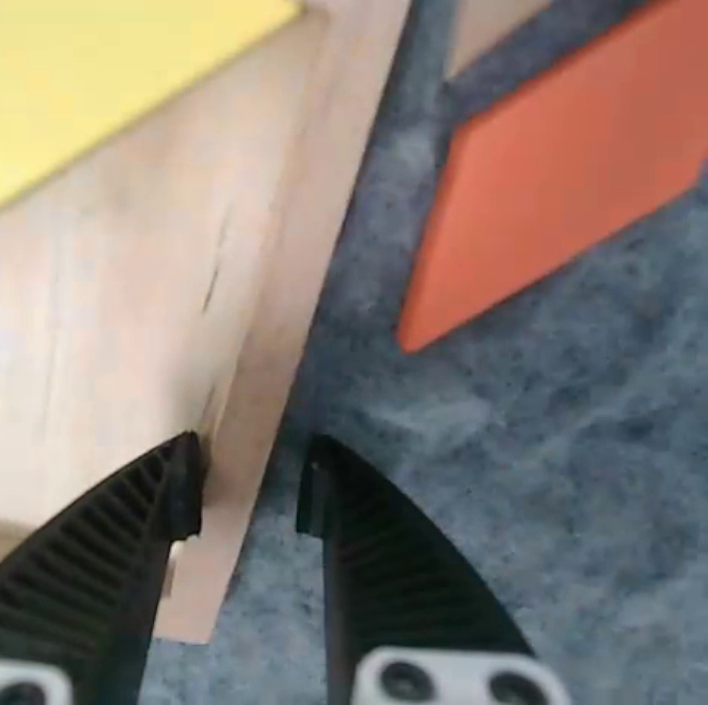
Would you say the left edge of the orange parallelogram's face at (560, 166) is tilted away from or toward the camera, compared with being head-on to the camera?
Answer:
Toward the camera.
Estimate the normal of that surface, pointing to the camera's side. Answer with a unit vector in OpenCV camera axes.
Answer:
(0.16, 0.35, -0.92)
